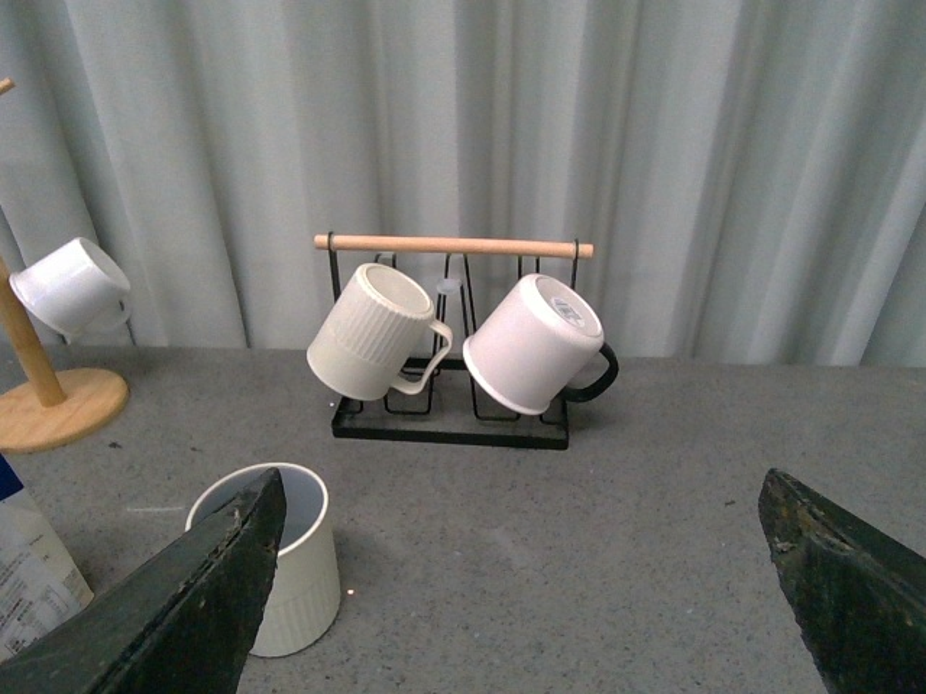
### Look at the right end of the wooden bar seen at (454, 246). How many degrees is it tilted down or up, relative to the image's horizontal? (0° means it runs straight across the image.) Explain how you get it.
Ends: right (592, 251); left (314, 241)
Result: down by 2°

